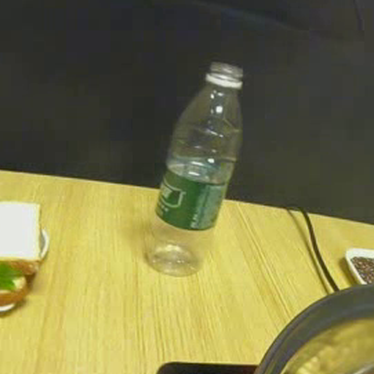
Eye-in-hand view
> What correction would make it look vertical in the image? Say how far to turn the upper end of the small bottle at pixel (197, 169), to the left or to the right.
Turn it left by 13°.
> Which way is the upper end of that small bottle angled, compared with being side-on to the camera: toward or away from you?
Toward.
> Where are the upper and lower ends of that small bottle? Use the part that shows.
(222, 63) and (173, 275)
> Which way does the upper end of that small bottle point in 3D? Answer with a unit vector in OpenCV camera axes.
x=0.18, y=-0.93, z=-0.31
